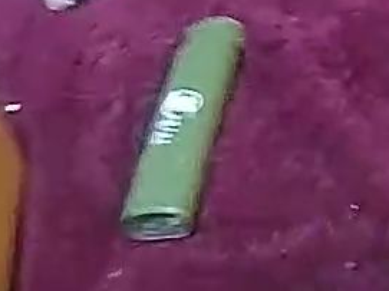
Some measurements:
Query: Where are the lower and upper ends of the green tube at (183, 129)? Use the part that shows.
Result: (151, 246) and (222, 14)
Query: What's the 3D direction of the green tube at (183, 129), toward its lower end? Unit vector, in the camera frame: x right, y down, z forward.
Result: (-0.21, 0.73, -0.65)
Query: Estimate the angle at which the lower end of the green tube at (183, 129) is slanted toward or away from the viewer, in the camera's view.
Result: 42° toward the viewer
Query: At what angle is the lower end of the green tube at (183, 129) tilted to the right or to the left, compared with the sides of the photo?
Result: 17° to the left
